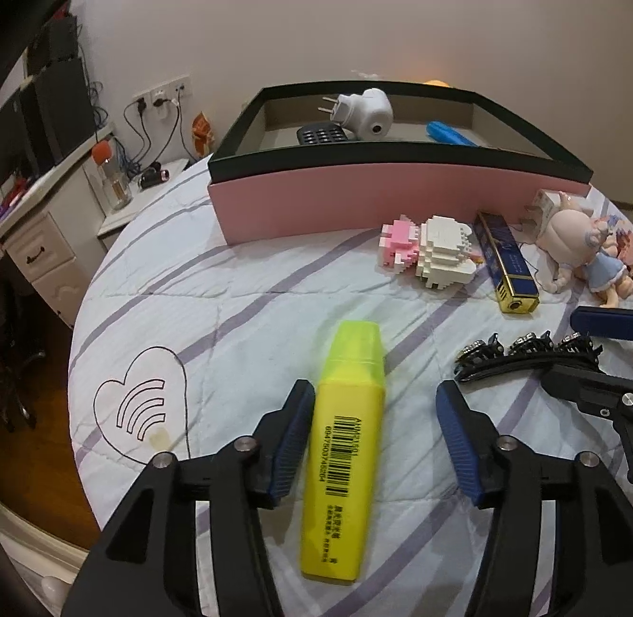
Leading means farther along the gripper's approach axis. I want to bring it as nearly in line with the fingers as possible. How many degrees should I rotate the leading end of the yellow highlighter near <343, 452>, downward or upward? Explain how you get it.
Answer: Ends: upper <359, 319>; lower <330, 582>
Axis, lower to upper (right, down, forward): [0.19, -0.84, 0.51]
Fingers: [0.17, -0.25, 0.95]
Result: turn it down by 43 degrees
